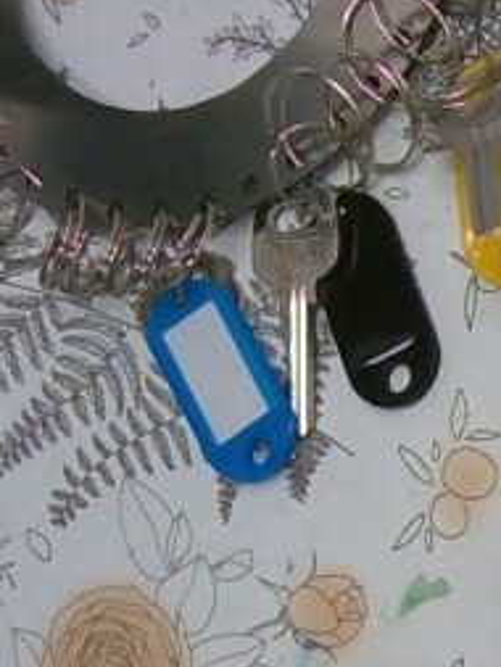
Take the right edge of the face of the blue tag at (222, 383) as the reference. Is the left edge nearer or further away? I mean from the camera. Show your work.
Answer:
Normal (right, down, forward): (-0.61, -0.26, -0.75)
Result: Further away
